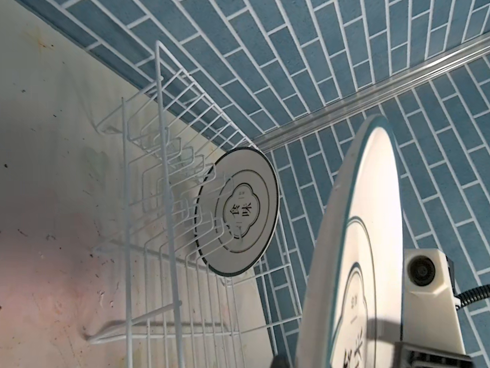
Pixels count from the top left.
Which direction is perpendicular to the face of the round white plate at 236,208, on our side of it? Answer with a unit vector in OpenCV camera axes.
[-0.62, -0.18, -0.76]
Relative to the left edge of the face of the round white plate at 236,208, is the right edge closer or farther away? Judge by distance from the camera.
Closer.
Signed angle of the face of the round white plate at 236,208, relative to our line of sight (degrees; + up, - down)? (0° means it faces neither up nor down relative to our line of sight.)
10
